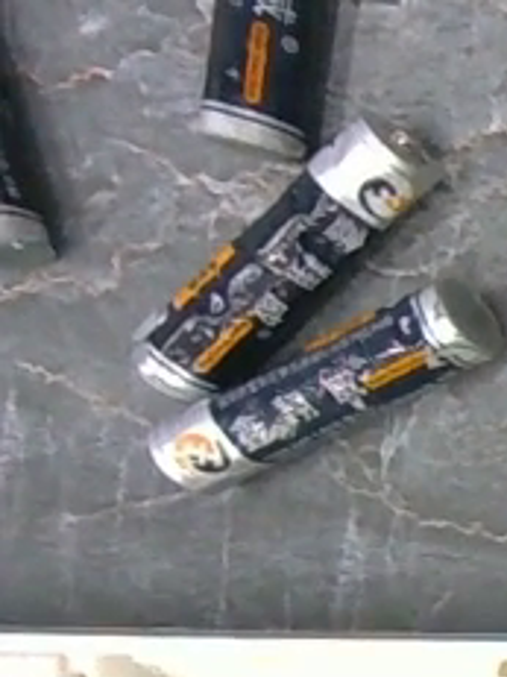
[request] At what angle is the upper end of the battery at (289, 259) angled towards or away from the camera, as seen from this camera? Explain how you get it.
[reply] Ends: upper (412, 133); lower (159, 391)
Axis, lower to upper (right, down, forward): x=0.58, y=-0.71, z=-0.41
Result: towards the camera by 21°
